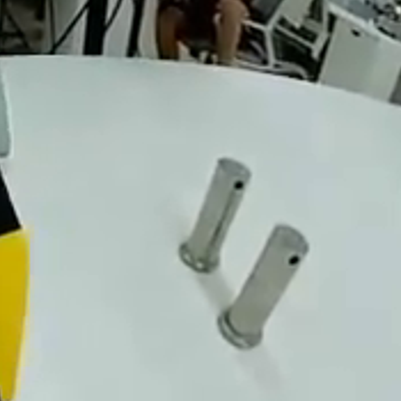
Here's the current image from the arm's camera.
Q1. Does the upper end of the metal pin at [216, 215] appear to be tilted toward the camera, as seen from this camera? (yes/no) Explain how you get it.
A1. Ends: upper [237, 161]; lower [192, 268]
Axis, lower to upper (right, down, forward): (0.34, -0.81, -0.47)
Result: Yes

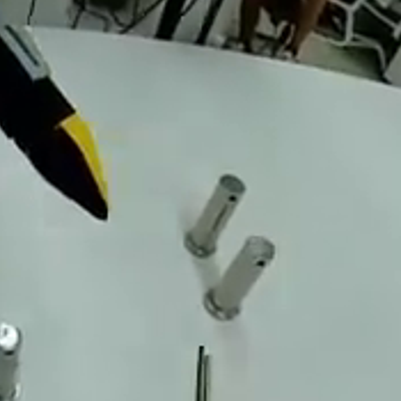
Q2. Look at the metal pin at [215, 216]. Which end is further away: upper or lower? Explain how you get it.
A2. Ends: lower [193, 254]; upper [236, 177]
Axis, upper to lower (right, down, forward): (-0.37, 0.71, 0.60)
Result: The lower end

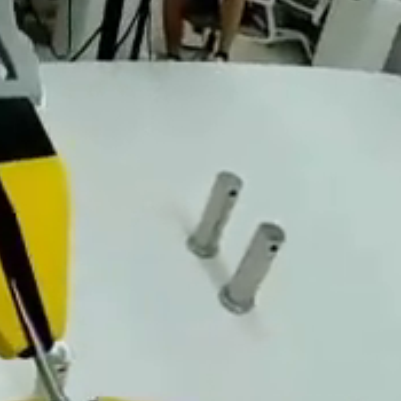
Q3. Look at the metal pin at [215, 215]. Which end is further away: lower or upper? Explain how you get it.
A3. Ends: lower [197, 256]; upper [232, 173]
Axis, upper to lower (right, down, forward): (-0.31, 0.79, 0.53)
Result: The lower end

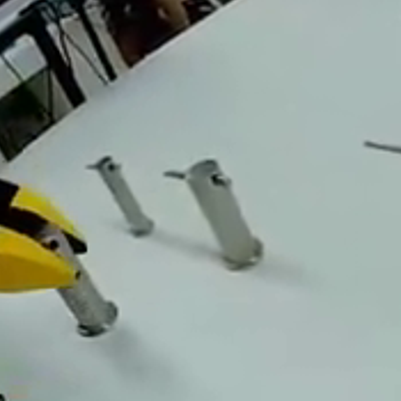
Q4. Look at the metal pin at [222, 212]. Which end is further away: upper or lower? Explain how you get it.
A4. Ends: lower [249, 266]; upper [196, 158]
Axis, upper to lower (right, down, forward): (0.40, 0.78, 0.49)
Result: The lower end

